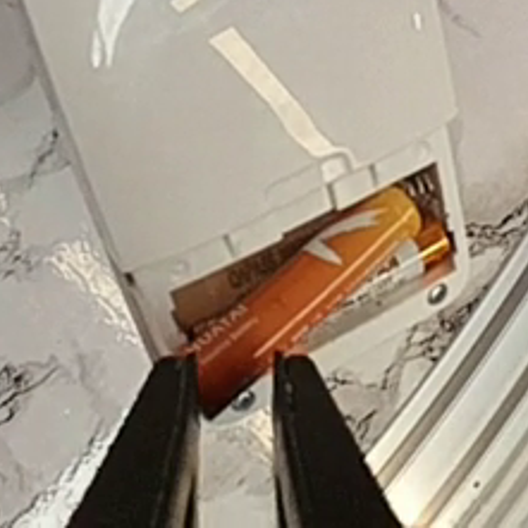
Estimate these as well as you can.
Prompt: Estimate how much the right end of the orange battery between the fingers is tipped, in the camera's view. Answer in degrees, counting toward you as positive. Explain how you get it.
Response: Ends: right (409, 196); left (185, 390)
Axis, left to right (right, down, forward): (0.74, -0.63, 0.24)
Result: -15

